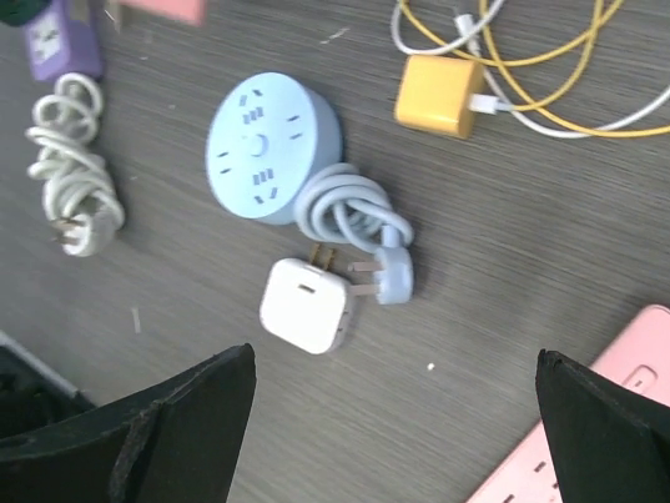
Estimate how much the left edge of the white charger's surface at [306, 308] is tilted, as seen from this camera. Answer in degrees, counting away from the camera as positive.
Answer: 34
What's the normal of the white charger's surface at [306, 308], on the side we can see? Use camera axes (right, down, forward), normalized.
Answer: x=-0.50, y=-0.07, z=-0.86
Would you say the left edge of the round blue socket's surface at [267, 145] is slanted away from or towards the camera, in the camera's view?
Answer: Away.
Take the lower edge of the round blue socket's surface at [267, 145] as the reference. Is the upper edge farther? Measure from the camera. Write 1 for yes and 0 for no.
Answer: 1
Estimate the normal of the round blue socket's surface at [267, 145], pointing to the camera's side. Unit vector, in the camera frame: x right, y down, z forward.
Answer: x=-0.57, y=-0.10, z=-0.82
